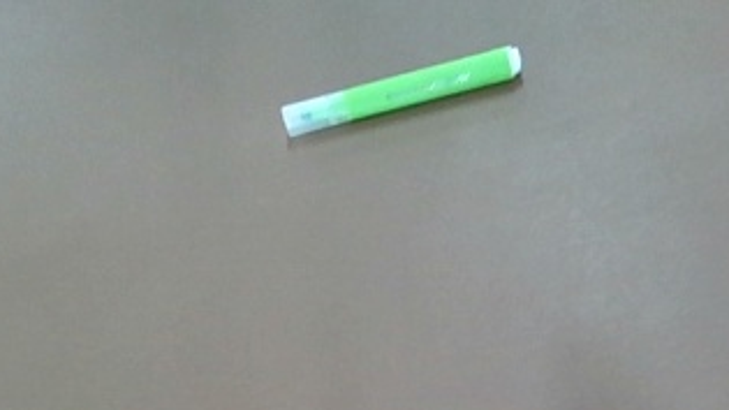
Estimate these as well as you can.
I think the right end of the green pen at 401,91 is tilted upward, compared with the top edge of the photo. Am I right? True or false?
True.

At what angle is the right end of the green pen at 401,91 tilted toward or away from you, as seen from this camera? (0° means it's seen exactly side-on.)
Toward by 2°.

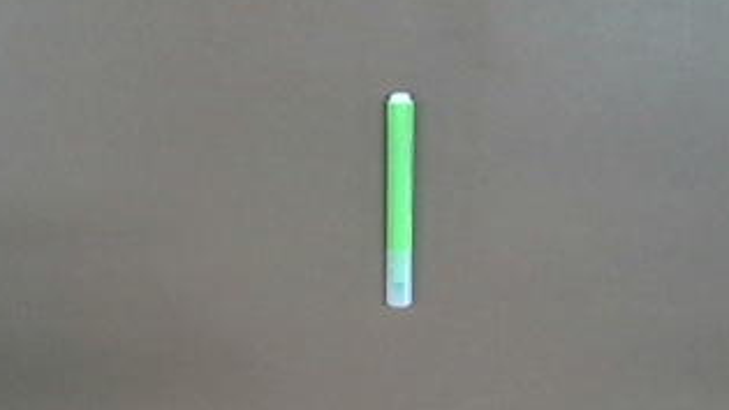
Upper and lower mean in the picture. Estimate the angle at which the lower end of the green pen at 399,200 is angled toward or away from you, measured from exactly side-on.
Away by 9°.

